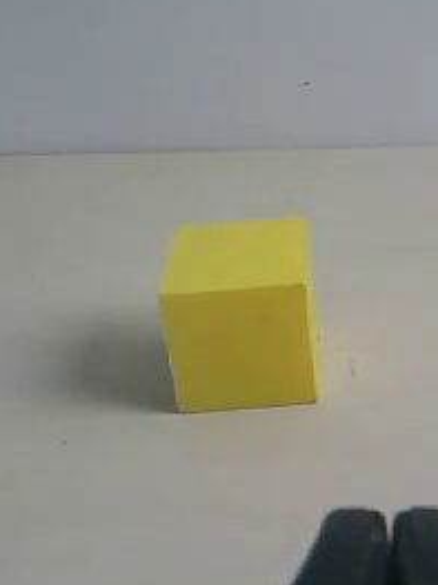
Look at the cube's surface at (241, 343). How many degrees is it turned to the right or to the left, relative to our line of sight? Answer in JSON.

{"direction": "left", "degrees": 7}

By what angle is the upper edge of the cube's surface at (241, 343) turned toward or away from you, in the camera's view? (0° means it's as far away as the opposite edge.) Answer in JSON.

{"direction": "toward", "degrees": 31}

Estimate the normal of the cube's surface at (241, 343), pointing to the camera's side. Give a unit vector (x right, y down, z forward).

(-0.12, 0.48, -0.87)

